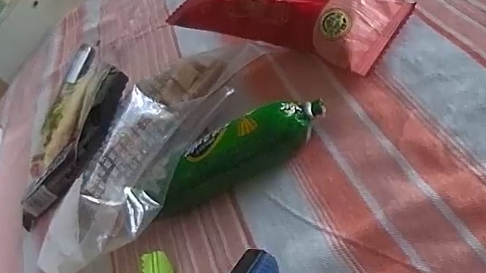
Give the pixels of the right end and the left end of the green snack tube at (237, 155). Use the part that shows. (322, 103) and (153, 208)
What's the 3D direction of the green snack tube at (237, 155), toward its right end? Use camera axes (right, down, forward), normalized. [0.78, -0.47, -0.42]
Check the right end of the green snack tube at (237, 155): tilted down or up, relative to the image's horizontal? up
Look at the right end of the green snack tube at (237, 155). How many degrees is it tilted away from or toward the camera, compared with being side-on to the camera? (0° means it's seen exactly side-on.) 28° toward
